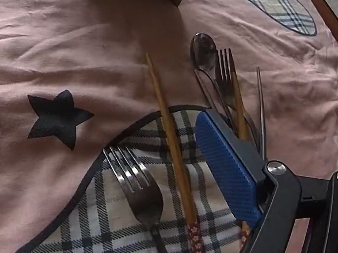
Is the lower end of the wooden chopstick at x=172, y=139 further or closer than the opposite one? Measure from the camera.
closer
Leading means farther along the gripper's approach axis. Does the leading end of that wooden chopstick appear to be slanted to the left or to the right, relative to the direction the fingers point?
left
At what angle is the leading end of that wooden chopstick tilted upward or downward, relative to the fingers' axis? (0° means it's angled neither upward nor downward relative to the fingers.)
37° up
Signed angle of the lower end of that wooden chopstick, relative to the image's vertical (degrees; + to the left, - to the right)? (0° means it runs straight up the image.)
-15
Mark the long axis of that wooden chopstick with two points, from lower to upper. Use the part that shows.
x=192, y=224 and x=147, y=53
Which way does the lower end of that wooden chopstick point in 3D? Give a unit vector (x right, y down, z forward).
x=0.27, y=0.93, z=-0.27
